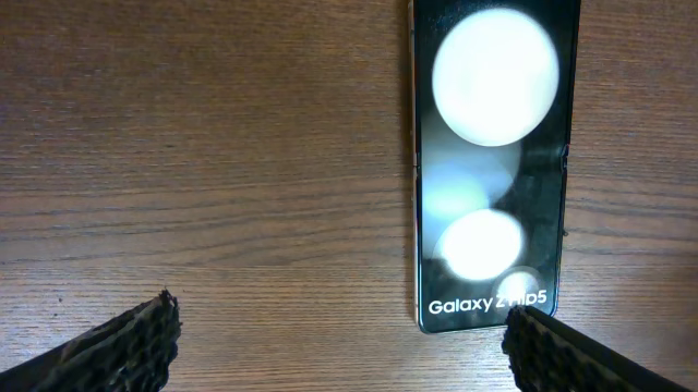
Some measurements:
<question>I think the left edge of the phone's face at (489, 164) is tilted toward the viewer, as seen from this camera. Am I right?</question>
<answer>yes</answer>
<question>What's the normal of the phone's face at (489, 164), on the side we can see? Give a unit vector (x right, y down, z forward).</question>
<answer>(0.10, 0.19, -0.98)</answer>
